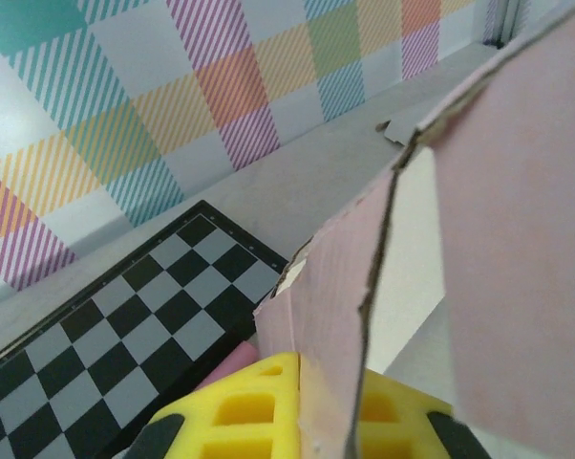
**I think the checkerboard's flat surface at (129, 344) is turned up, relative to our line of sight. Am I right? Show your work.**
Normal (right, down, forward): x=-0.20, y=-0.65, z=-0.73
Result: Yes.

